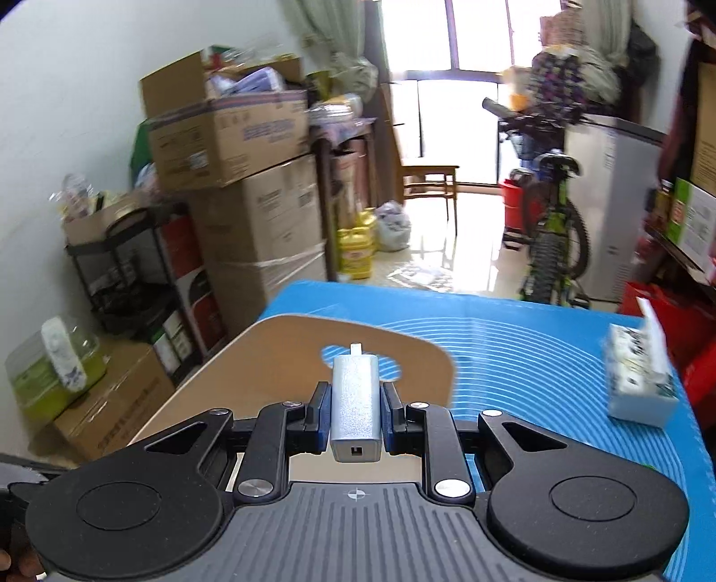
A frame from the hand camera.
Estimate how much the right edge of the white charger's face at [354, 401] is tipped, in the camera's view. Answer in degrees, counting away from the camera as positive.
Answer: -2
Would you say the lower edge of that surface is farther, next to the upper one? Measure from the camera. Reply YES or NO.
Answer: NO
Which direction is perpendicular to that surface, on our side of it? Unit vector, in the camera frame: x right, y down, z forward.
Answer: x=-0.03, y=-0.76, z=-0.65
